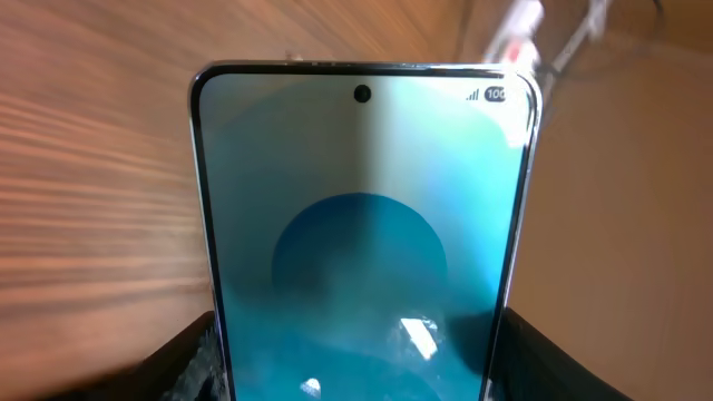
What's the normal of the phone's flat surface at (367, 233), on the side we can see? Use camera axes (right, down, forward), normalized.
x=-0.02, y=0.30, z=-0.96
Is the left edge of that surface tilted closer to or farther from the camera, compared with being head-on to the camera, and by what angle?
0 degrees
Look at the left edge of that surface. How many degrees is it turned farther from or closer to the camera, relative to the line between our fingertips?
1 degree farther
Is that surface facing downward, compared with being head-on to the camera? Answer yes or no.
yes
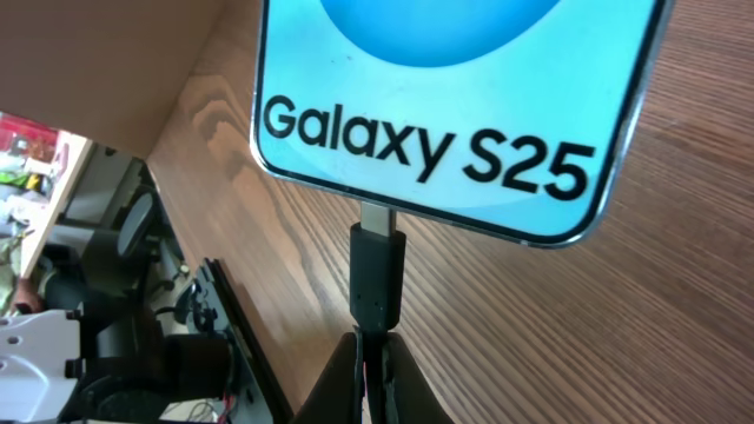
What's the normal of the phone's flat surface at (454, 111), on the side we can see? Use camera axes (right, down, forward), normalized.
x=-0.43, y=0.11, z=-0.90
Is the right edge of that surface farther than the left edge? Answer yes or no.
no
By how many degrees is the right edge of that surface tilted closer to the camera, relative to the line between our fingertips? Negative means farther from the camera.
25
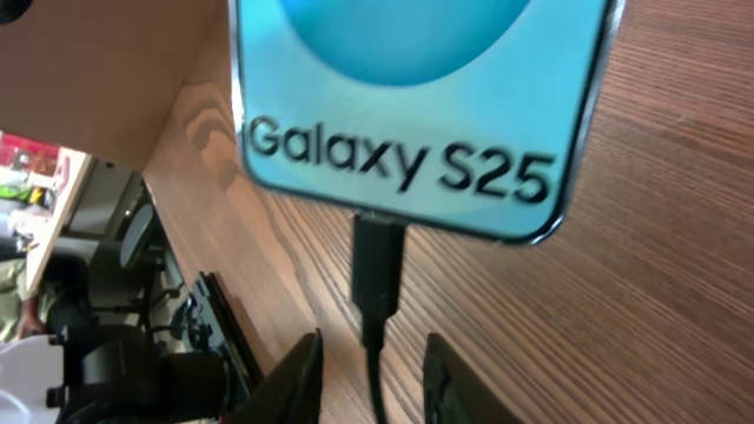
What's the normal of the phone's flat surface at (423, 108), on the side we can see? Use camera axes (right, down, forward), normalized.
x=-0.41, y=0.24, z=-0.88
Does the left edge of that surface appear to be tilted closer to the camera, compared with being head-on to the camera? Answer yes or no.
no
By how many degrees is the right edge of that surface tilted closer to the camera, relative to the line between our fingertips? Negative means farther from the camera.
24
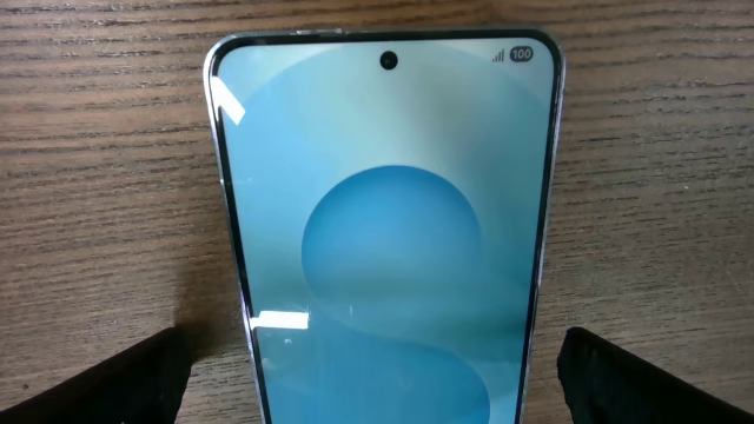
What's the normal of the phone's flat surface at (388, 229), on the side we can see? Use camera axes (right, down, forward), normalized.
x=0.09, y=0.29, z=-0.95
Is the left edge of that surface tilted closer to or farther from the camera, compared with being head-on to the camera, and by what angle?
7 degrees closer
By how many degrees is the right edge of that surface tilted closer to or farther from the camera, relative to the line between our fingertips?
6 degrees farther
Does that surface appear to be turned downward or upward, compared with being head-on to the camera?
down
